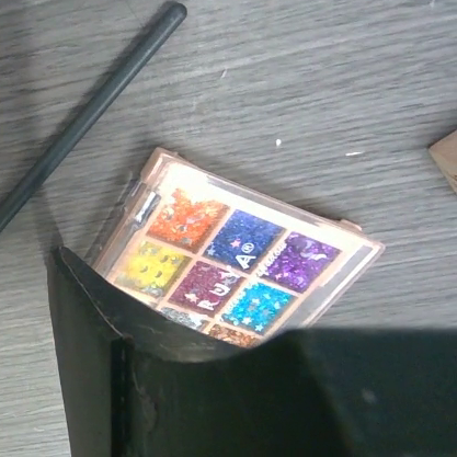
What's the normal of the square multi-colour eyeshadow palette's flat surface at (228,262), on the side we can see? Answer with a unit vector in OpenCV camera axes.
[0.34, 0.53, -0.78]

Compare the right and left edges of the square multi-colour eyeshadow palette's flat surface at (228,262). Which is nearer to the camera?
The left edge

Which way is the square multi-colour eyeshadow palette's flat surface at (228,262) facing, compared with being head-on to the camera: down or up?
Down

